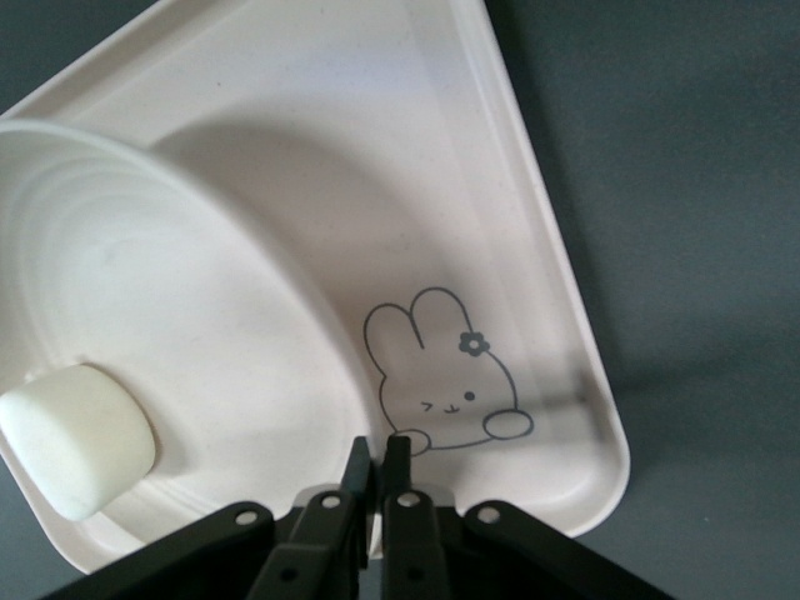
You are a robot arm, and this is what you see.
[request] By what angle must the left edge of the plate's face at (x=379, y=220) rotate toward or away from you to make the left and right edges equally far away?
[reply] Turn it 20° toward me.
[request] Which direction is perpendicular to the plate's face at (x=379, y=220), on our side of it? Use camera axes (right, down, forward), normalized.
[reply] x=-0.30, y=0.27, z=-0.92
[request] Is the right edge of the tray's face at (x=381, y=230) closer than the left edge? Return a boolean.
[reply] True
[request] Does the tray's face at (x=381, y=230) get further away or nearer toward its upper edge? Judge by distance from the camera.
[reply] Nearer.
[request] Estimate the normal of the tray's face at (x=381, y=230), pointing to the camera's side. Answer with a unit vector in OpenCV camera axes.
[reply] x=-0.30, y=0.27, z=-0.92
